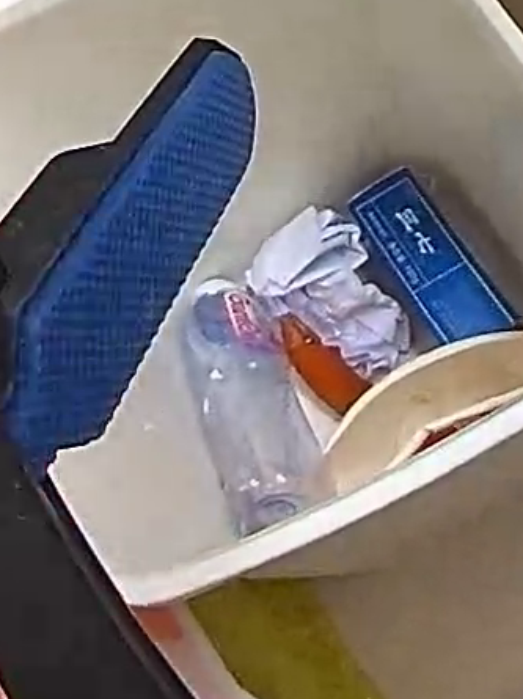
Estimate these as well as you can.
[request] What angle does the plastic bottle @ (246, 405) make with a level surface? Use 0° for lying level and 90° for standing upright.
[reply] 27°
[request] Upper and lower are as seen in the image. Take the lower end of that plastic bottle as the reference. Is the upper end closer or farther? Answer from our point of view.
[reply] Farther
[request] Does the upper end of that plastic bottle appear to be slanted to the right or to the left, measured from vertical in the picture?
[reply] To the left
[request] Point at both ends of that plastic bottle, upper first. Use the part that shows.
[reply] (211, 279) and (287, 528)
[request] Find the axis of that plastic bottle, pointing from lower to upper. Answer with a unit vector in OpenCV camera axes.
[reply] [-0.17, -0.65, 0.74]
